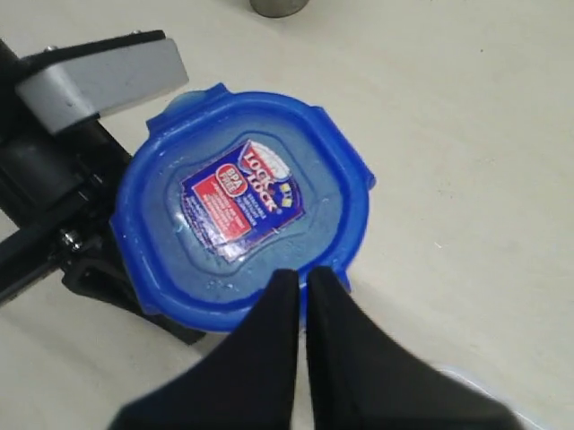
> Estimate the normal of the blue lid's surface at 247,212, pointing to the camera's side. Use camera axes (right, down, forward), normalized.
[-0.11, -0.35, -0.93]
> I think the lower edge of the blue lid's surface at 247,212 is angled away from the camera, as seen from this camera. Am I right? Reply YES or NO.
NO
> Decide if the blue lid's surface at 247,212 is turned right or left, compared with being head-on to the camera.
Left.
